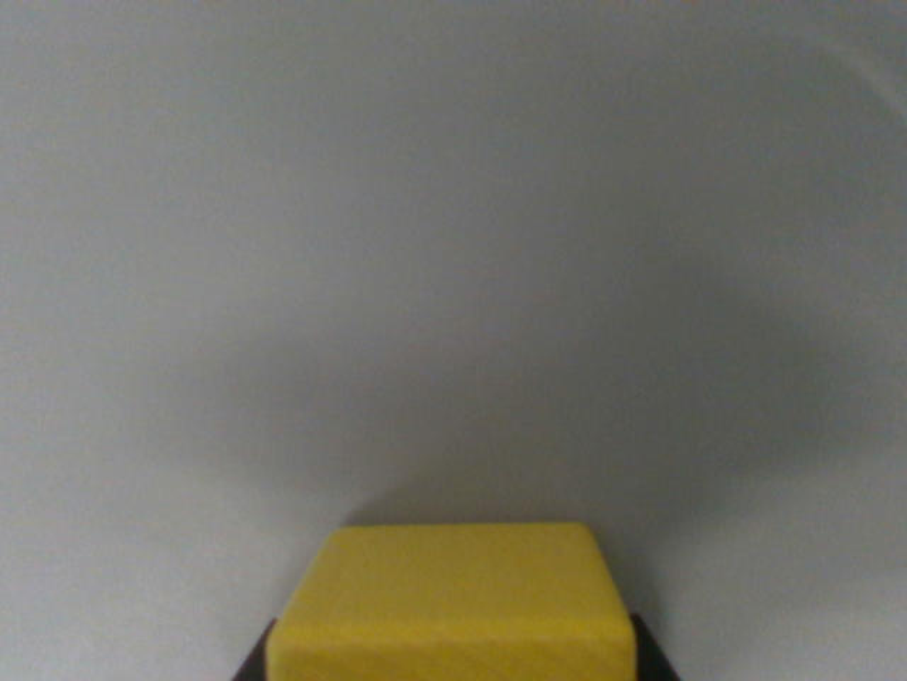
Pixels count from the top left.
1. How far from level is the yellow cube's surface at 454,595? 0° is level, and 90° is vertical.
88 degrees.
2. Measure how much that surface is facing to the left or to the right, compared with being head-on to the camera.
3 degrees left.
